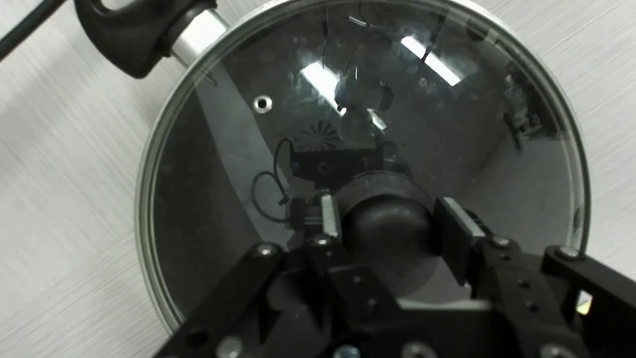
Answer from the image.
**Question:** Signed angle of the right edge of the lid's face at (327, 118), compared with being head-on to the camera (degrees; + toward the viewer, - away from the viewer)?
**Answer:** -3

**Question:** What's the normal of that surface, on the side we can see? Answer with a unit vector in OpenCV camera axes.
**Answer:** x=0.02, y=0.17, z=-0.98

